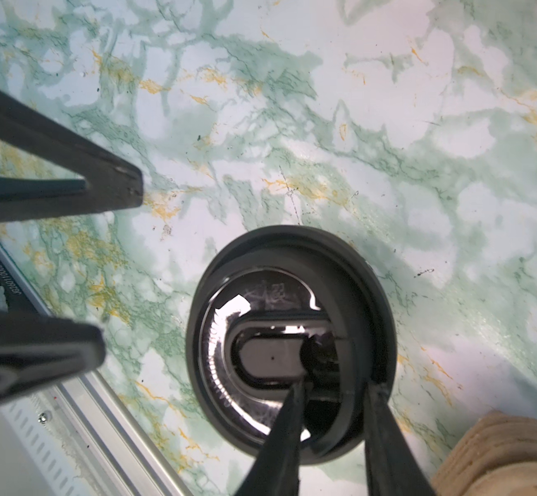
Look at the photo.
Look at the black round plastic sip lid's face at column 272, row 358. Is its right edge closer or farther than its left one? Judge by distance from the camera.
Closer.
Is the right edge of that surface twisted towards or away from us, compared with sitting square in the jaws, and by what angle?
Towards us by 20 degrees.
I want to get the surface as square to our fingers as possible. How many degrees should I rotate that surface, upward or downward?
Turn it downward by 25 degrees.
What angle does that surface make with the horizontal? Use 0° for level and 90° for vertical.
5 degrees.
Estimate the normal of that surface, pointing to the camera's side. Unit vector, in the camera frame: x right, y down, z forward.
[-0.53, 0.04, -0.84]
